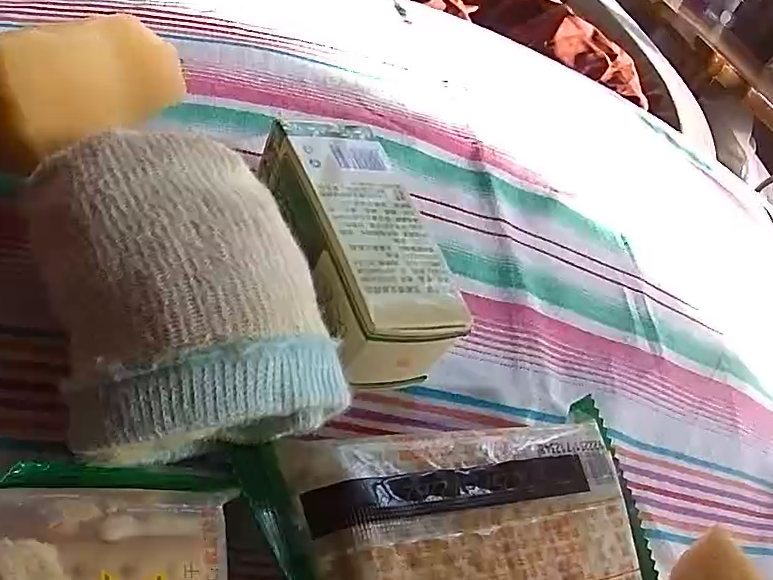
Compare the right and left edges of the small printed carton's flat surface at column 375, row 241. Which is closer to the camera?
Left.
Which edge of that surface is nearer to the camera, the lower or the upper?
Lower.
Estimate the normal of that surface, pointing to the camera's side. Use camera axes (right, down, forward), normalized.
[0.40, -0.58, -0.71]
